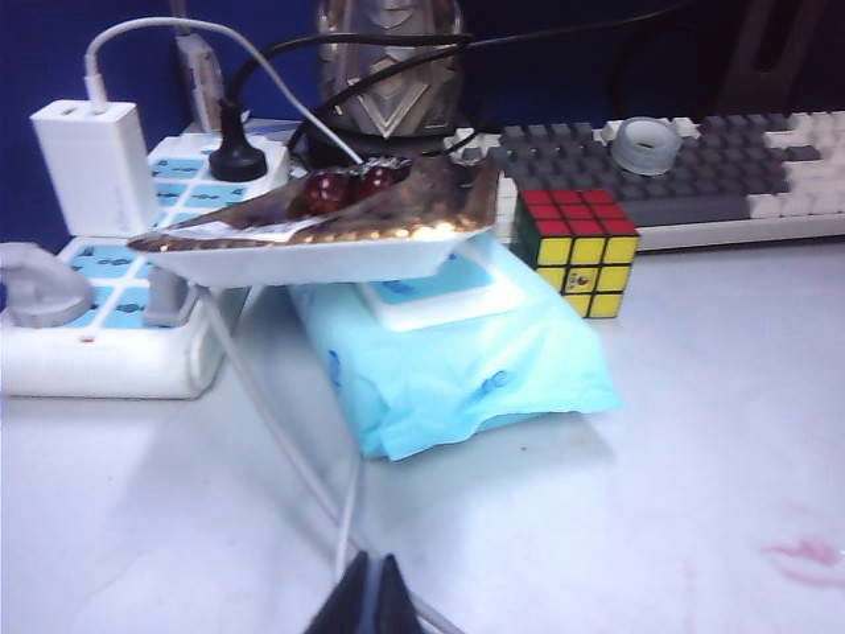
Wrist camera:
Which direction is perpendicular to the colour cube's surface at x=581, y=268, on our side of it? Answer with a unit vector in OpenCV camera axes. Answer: (0.04, 0.61, -0.79)
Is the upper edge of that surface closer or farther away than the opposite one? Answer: Closer
